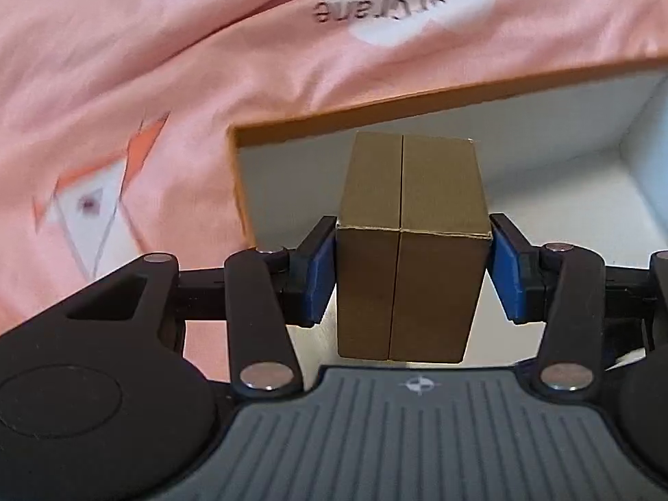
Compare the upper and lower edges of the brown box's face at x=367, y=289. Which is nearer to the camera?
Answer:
The upper edge
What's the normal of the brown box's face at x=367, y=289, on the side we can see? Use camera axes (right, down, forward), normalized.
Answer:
x=-0.14, y=0.64, z=-0.76
